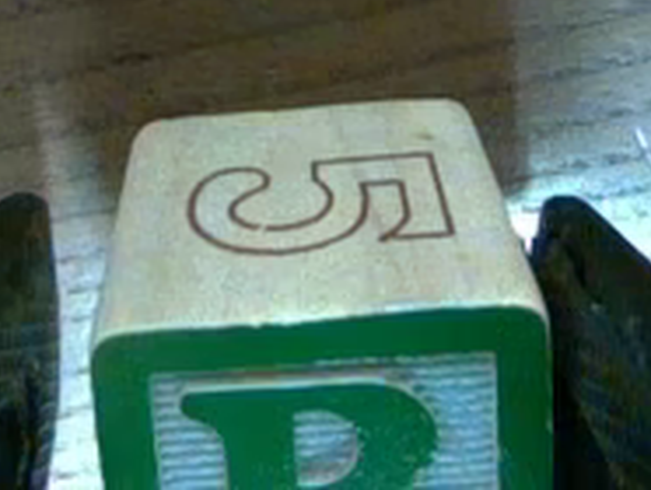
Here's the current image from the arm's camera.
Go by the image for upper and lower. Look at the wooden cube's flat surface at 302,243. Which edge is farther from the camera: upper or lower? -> The upper edge.
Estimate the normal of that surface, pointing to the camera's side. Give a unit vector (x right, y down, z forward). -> (-0.07, -0.81, -0.58)
